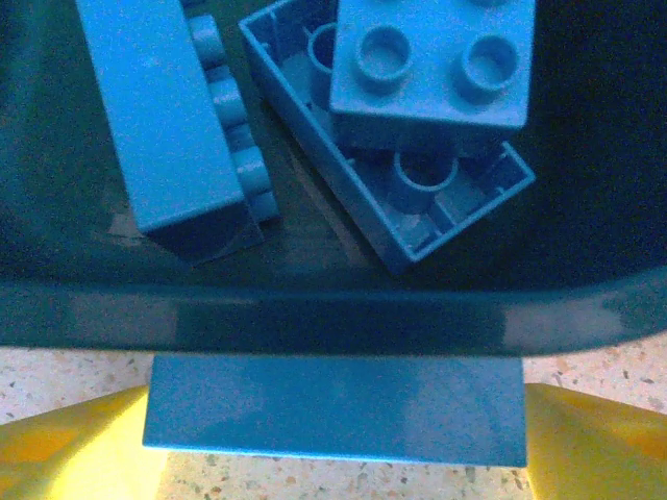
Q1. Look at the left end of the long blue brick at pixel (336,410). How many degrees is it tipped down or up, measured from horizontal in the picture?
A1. 0°

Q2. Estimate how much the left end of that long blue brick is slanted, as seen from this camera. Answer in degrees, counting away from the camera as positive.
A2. 0

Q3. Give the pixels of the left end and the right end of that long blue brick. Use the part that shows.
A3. (145,408) and (528,411)

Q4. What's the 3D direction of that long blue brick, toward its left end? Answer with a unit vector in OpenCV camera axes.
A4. x=-1.00, y=0.00, z=0.01

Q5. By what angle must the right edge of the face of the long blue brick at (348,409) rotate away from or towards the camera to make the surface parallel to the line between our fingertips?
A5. 0°

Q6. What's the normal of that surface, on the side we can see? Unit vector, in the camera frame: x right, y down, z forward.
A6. x=-0.01, y=-0.20, z=-0.98

